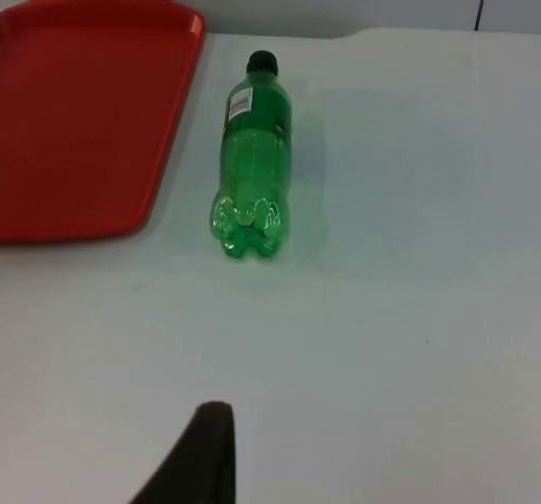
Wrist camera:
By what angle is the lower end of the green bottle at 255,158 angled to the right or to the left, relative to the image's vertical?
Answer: 5 deg left
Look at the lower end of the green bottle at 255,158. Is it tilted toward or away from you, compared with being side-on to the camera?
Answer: toward
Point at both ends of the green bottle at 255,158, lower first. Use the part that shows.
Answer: 247,258 and 264,51
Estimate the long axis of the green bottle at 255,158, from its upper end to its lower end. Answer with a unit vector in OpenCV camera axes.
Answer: x=-0.05, y=0.82, z=-0.56
